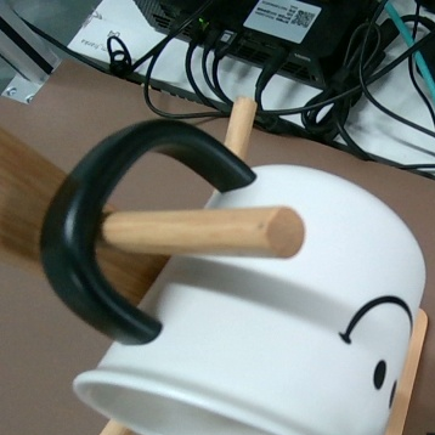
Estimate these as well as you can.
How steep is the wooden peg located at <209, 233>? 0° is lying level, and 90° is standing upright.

26°

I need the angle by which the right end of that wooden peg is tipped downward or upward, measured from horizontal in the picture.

0°

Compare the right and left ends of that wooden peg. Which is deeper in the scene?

the left end

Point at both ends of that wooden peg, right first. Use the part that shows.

<304, 232> and <101, 233>

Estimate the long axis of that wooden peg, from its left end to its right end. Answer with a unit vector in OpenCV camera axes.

[0.60, -0.04, -0.80]

